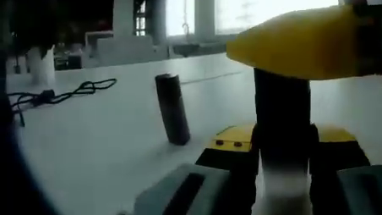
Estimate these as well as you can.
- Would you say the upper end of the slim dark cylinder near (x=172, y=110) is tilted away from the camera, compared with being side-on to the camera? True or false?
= False
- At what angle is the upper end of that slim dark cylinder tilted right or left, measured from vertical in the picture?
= 11 degrees left
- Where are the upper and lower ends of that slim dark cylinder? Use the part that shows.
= (x=166, y=74) and (x=180, y=145)
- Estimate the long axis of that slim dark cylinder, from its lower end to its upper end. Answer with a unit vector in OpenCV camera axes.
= [-0.09, -0.85, -0.52]
